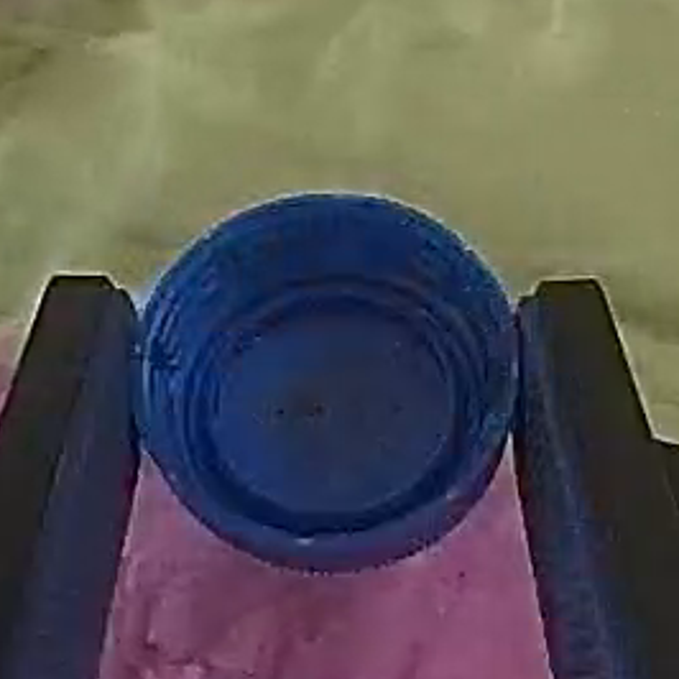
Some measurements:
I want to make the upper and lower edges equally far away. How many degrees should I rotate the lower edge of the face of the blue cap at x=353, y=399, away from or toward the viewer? turn it 6° away from the viewer
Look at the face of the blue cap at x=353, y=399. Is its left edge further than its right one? yes
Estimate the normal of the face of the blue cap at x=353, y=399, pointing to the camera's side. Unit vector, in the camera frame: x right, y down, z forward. x=-0.19, y=-0.14, z=-0.97
